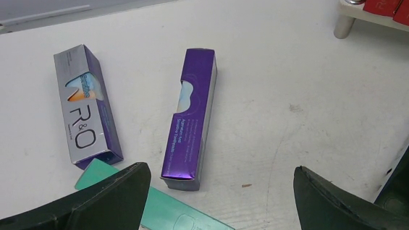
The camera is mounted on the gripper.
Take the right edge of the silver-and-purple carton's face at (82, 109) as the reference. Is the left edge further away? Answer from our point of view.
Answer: Yes
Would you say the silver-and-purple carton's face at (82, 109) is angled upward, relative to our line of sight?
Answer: Yes
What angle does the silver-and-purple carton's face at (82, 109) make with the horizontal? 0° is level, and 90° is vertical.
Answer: 0 degrees
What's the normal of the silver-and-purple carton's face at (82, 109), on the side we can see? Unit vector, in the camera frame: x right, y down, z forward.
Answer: [-0.15, -0.49, -0.86]
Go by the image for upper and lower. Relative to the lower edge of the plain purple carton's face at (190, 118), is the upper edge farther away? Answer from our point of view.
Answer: Yes
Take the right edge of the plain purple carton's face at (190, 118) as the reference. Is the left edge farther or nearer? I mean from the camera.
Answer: Farther
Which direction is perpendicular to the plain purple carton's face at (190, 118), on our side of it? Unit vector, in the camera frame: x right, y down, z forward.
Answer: [-0.10, -0.49, -0.87]
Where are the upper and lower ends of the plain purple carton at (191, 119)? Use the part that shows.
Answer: (204, 48) and (178, 189)
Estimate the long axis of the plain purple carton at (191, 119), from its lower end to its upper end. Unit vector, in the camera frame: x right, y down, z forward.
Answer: [0.15, -0.87, 0.47]
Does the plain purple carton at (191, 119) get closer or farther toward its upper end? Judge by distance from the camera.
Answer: Farther
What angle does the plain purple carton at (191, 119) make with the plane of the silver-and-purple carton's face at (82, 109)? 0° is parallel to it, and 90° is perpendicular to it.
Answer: 0 degrees
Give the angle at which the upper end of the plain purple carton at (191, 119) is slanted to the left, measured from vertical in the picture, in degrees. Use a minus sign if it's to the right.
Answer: -10
